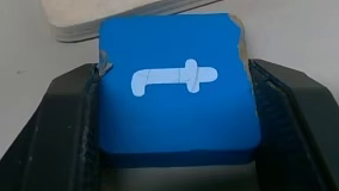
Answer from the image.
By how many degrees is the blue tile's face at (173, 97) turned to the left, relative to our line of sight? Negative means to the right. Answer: 0
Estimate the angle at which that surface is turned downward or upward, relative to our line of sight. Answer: 27° up
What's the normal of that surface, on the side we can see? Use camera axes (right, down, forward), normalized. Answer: [0.00, -0.46, -0.89]
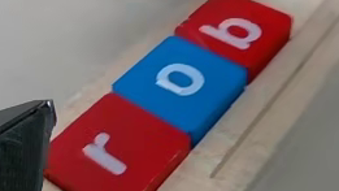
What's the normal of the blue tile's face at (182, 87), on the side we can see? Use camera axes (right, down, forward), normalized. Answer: [-0.04, -0.67, -0.74]
